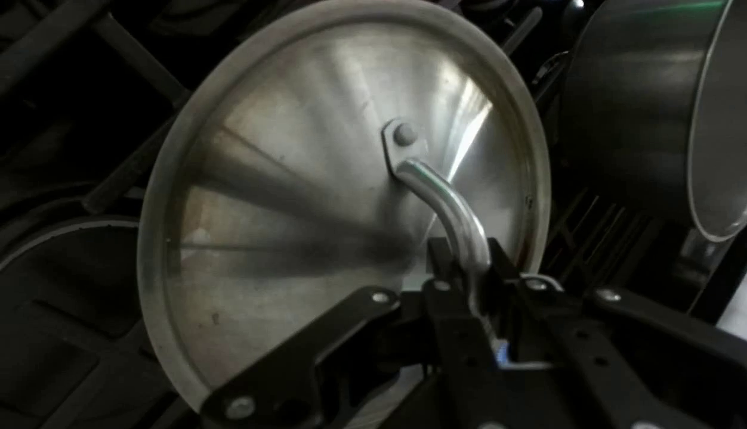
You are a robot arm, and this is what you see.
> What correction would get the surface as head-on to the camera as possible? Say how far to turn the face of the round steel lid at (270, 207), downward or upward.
turn it upward by 8 degrees
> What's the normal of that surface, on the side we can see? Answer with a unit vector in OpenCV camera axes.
[0.26, 0.15, -0.95]
